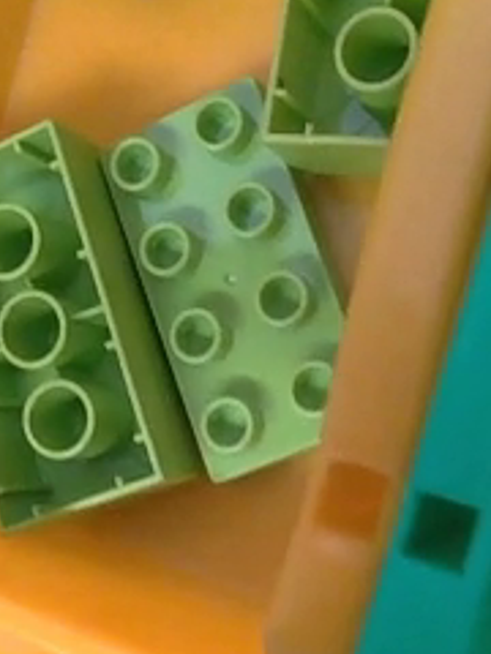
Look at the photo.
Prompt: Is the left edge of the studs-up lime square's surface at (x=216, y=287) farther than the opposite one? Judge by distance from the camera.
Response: Yes.

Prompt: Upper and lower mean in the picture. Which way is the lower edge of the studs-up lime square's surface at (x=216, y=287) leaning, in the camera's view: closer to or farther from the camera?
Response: Closer.

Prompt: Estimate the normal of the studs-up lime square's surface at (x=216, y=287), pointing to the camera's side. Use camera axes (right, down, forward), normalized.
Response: [-0.29, -0.15, -0.94]

